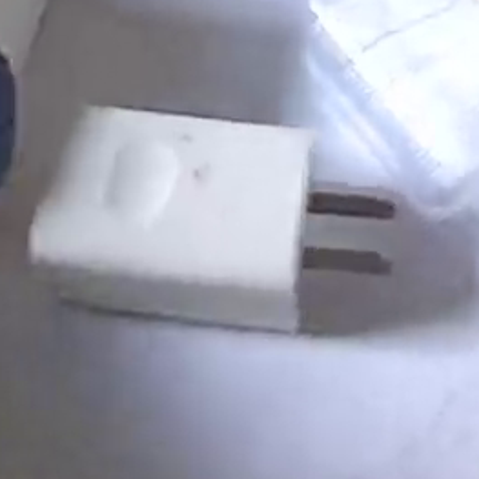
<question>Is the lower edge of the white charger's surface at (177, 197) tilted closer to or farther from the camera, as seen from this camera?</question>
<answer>closer to the camera</answer>
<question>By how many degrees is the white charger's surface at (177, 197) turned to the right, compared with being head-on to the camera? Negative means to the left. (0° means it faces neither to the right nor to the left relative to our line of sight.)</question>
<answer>-8</answer>
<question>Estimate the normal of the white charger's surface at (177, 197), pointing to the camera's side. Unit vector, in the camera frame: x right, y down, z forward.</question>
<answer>x=-0.07, y=-0.53, z=-0.85</answer>
